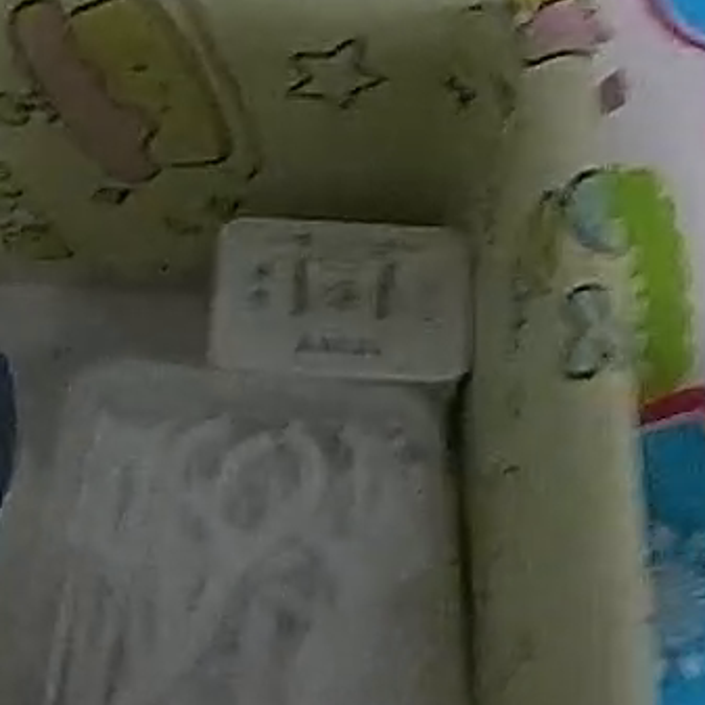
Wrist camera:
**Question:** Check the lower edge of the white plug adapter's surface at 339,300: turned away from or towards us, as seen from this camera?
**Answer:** Towards us

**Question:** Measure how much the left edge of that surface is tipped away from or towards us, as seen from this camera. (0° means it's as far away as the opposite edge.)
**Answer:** 1° away from us

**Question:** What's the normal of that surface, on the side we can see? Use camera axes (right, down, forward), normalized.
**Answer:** (-0.01, -0.33, -0.94)

